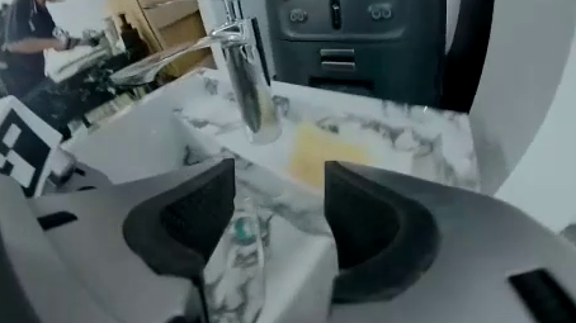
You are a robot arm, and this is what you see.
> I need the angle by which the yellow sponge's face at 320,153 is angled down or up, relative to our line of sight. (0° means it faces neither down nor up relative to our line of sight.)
38° up
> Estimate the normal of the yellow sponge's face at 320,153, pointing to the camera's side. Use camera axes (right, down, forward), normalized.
[-0.13, -0.59, -0.80]
